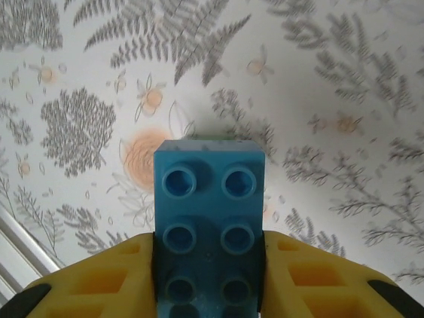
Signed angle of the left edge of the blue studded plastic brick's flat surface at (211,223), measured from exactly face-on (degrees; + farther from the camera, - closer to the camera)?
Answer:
0
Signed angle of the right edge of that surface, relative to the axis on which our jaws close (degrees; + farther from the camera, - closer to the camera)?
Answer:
-1
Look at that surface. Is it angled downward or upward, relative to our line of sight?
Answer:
down
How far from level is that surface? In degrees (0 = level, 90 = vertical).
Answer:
10 degrees
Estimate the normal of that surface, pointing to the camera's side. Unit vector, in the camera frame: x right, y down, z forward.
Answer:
[0.00, 0.13, -0.99]
